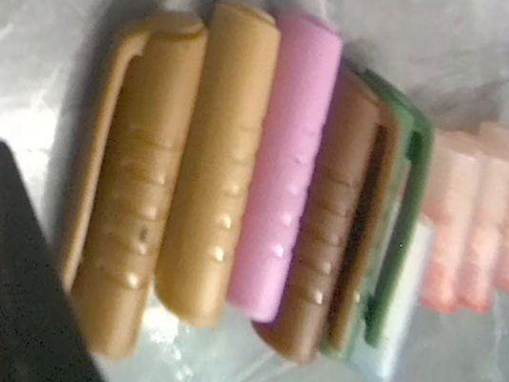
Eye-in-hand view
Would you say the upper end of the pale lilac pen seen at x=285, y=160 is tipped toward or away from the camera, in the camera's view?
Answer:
Toward
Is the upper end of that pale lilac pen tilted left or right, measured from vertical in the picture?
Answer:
Right
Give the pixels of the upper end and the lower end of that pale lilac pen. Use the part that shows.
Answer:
x=320, y=20 and x=246, y=315
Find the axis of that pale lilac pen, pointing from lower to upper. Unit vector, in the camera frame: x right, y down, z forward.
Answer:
x=0.34, y=-0.90, z=-0.26
